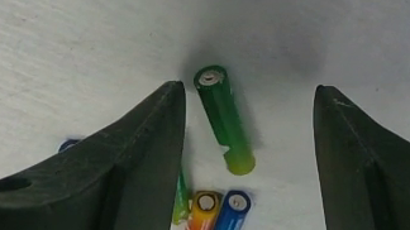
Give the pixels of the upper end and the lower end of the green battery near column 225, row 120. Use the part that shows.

column 206, row 67 and column 245, row 174

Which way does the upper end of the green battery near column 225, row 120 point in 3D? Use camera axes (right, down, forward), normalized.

x=-0.29, y=-0.72, z=-0.64

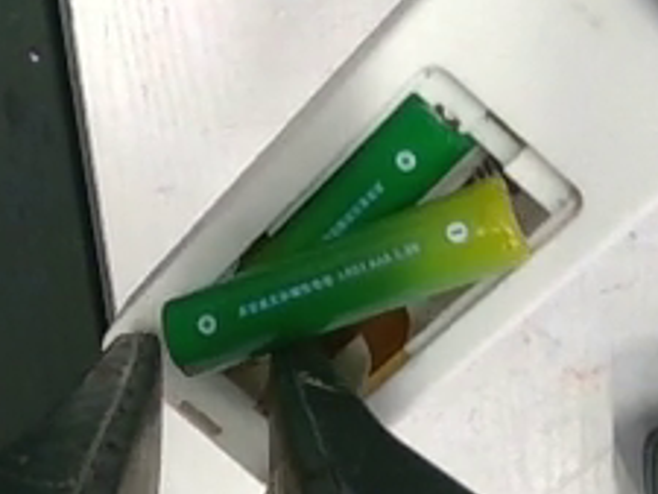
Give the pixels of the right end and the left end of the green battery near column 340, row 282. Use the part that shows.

column 517, row 218 and column 166, row 344

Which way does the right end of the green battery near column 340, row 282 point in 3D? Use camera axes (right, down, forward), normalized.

x=0.91, y=-0.34, z=-0.26

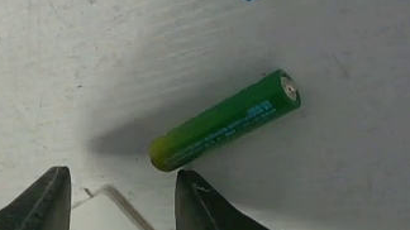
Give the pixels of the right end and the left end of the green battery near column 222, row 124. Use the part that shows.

column 294, row 83 and column 152, row 163

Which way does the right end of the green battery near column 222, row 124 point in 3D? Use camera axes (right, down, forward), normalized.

x=0.73, y=-0.44, z=-0.52

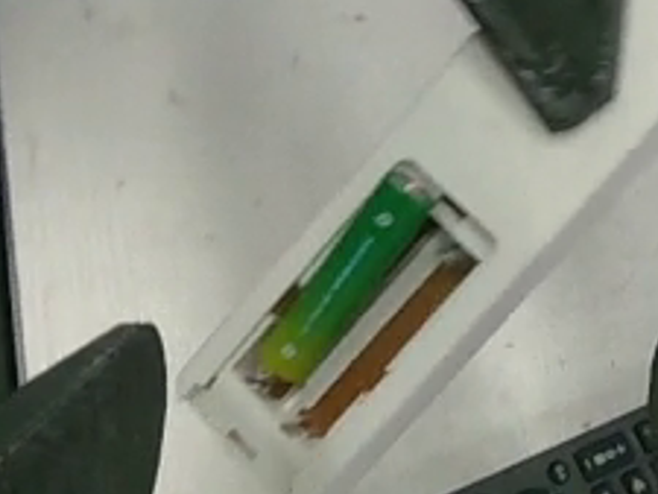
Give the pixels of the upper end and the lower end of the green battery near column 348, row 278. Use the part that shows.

column 420, row 177 and column 275, row 381

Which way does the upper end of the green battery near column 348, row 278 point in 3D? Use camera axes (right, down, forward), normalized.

x=0.56, y=-0.80, z=-0.22

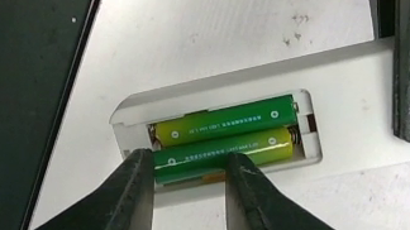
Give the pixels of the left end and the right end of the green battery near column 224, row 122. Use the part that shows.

column 153, row 136 and column 295, row 109

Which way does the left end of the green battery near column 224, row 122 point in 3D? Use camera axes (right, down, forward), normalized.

x=-0.96, y=0.18, z=0.20

